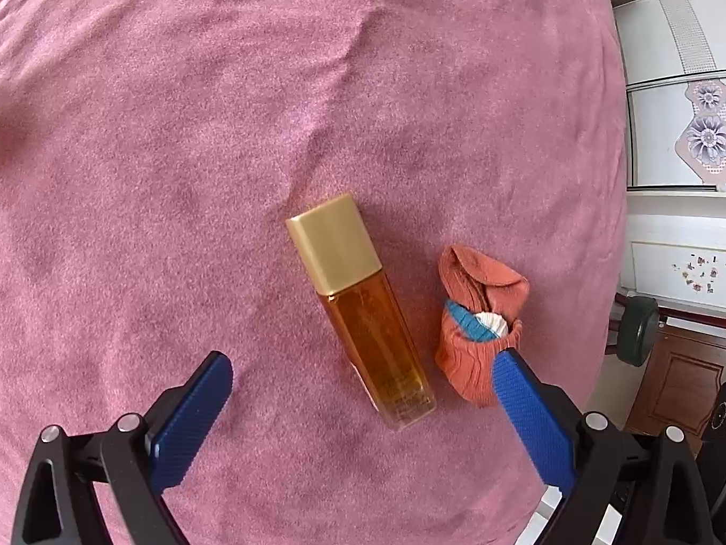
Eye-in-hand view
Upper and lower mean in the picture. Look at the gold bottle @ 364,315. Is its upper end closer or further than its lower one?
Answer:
closer
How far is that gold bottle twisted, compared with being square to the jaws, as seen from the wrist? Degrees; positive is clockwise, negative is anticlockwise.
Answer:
-24
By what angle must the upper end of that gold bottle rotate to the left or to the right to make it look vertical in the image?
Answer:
turn it right by 25°
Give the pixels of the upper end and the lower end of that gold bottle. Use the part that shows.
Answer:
314,207 and 416,421
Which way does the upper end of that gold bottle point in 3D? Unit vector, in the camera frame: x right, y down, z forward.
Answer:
(-0.39, -0.87, -0.30)
